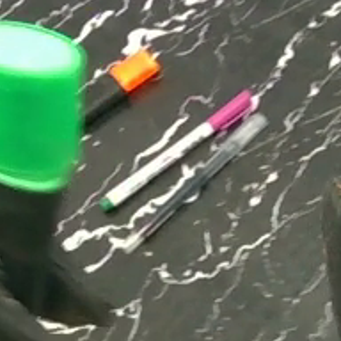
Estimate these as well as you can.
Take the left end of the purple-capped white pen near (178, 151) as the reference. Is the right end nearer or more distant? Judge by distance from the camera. More distant.
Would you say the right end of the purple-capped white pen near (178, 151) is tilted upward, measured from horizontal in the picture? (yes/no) Yes.
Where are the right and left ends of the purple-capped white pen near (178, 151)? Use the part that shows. (254, 97) and (102, 206)
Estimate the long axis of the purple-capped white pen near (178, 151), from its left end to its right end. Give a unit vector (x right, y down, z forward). x=0.80, y=-0.57, z=0.17
